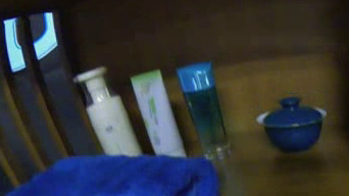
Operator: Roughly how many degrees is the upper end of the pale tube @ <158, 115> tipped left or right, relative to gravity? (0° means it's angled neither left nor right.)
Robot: 2° right
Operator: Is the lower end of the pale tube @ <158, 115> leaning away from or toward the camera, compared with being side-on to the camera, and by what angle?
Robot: 6° away
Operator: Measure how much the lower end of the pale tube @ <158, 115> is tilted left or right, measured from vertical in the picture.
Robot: 19° right
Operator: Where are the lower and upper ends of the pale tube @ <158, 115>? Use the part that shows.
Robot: <174, 159> and <143, 72>
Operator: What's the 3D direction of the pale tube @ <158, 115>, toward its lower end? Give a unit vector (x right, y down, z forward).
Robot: [0.30, 0.95, 0.06]
